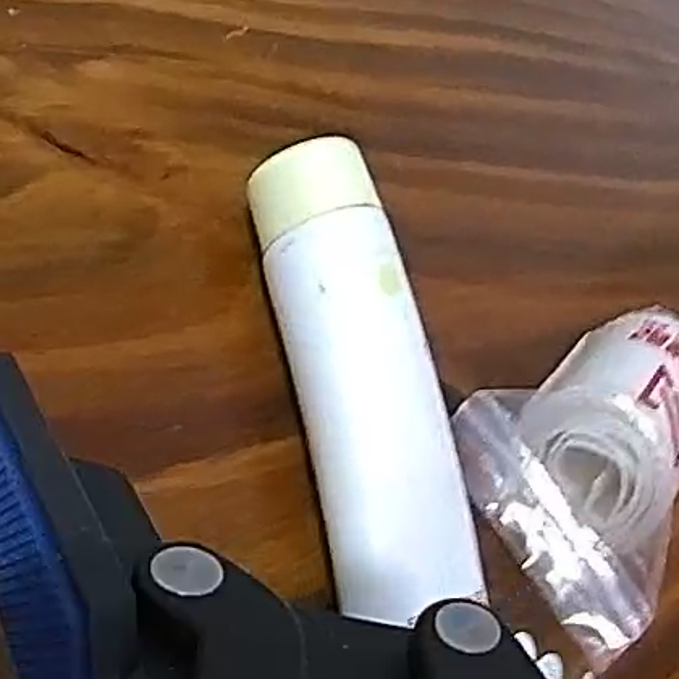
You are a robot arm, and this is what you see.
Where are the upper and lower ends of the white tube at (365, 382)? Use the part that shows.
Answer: (292, 145) and (416, 622)
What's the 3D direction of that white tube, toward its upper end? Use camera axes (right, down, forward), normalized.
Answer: x=-0.30, y=-0.94, z=0.16
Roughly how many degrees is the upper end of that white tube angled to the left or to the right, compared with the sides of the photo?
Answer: 14° to the left
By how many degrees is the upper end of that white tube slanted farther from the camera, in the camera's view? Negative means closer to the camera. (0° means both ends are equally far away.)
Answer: 7
